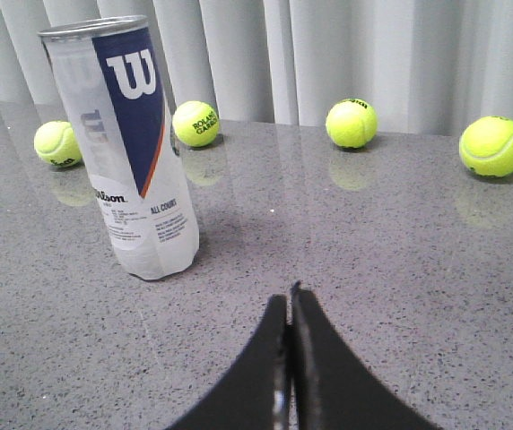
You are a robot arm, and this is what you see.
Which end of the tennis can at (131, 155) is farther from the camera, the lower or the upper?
the lower end
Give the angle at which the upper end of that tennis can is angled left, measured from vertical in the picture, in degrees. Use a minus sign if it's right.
16
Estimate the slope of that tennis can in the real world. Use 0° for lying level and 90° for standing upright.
85°
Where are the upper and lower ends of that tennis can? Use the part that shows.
(93, 20) and (165, 275)
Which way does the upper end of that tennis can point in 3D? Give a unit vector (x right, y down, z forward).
x=-0.10, y=-0.82, z=-0.57
